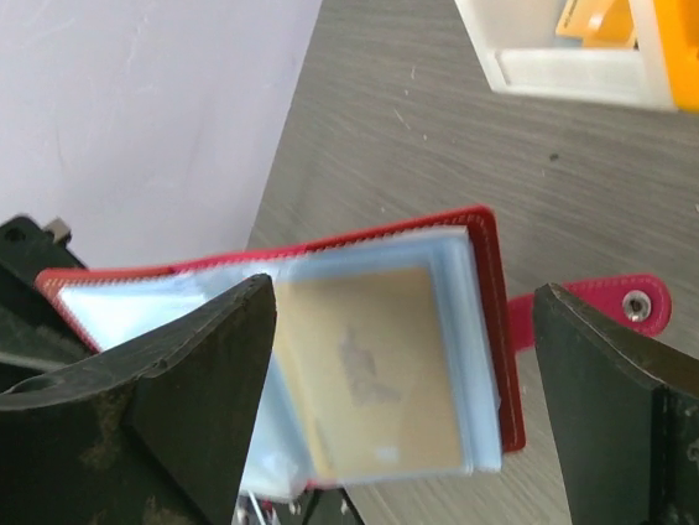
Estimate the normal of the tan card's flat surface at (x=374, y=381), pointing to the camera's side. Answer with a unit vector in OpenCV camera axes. (-0.17, 0.43, -0.89)
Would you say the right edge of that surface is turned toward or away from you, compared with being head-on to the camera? Toward
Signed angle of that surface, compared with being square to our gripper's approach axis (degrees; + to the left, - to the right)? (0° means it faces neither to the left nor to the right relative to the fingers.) 4
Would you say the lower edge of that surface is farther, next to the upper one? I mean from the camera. Yes
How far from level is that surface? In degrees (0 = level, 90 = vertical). 57 degrees
